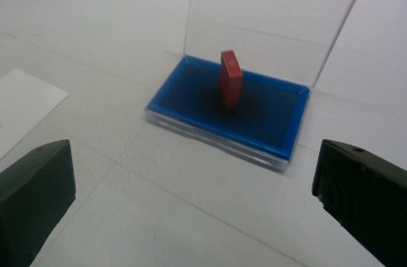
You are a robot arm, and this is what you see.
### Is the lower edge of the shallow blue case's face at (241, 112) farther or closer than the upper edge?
closer

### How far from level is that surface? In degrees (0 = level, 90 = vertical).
1 degree

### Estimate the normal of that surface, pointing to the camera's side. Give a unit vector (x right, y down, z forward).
(0.02, -0.57, -0.82)

